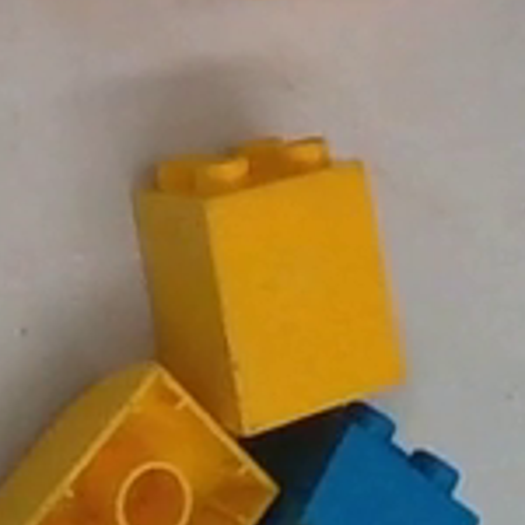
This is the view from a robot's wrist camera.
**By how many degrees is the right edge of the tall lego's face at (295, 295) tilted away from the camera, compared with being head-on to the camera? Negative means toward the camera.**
28

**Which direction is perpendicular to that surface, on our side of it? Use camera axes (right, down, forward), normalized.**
(0.45, 0.07, -0.89)

